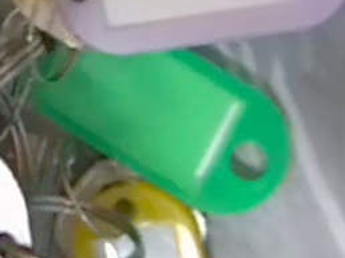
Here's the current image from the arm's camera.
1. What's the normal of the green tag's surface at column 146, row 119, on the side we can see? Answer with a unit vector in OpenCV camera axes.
(-0.10, 0.25, -0.96)
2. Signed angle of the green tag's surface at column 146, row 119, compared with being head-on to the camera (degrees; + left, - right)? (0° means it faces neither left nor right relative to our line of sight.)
7
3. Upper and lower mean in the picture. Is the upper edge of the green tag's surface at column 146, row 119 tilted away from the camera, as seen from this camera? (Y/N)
N
